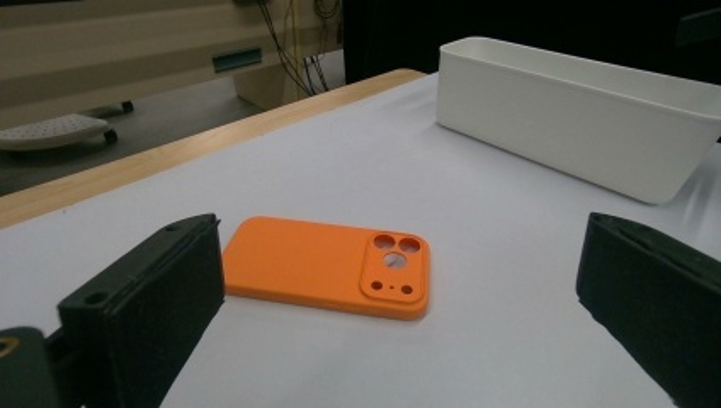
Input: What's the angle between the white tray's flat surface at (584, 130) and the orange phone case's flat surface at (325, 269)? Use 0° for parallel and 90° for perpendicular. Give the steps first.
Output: Normal (right, down, forward): [-0.69, 0.47, -0.55]
Other normal: [0.01, -0.79, -0.62]
Result: 88°
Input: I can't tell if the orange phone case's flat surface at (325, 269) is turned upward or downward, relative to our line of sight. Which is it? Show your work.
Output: Normal (right, down, forward): [0.01, -0.79, -0.62]
Result: Upward
